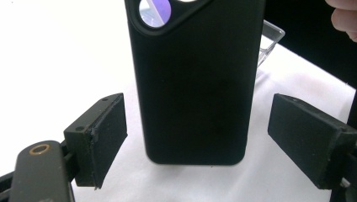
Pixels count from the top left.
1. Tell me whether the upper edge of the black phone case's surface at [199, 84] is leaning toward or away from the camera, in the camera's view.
toward the camera
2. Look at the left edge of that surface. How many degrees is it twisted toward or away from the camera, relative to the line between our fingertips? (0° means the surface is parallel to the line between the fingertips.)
2° away from the camera
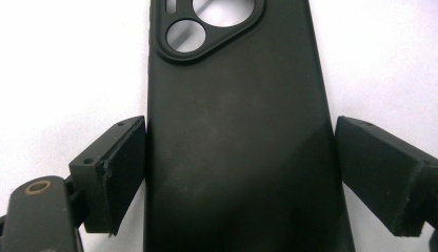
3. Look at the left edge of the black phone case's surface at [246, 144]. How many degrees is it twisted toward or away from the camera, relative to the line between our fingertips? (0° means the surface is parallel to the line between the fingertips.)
3° away from the camera
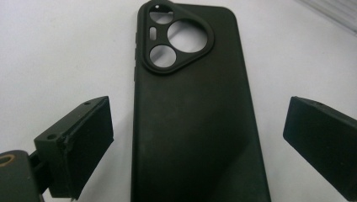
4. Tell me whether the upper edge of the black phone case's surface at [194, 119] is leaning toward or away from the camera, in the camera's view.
away from the camera
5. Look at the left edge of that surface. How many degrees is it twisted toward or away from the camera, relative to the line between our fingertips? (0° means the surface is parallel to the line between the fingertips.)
6° toward the camera
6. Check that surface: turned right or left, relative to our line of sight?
right
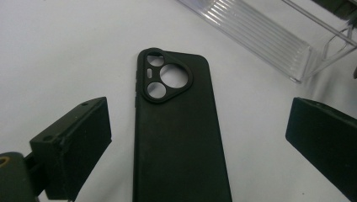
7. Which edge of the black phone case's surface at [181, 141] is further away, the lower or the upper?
the upper edge
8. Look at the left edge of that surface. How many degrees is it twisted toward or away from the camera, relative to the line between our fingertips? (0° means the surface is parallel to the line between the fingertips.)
13° toward the camera
